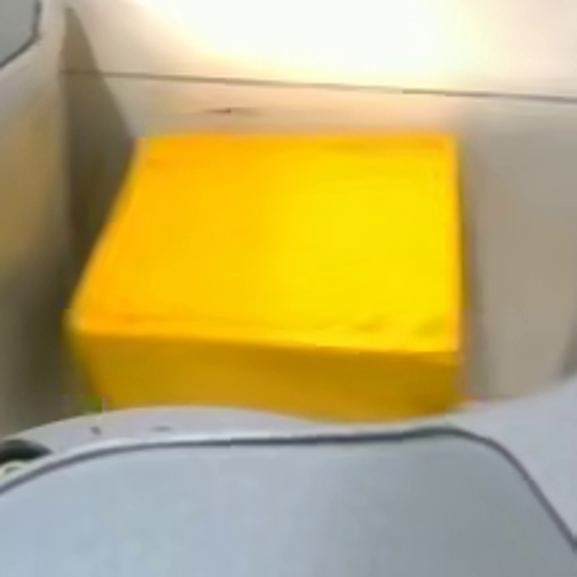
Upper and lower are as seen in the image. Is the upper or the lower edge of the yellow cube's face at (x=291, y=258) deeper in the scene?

upper

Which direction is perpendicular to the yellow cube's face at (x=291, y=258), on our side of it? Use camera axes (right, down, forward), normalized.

[-0.04, -0.70, -0.72]

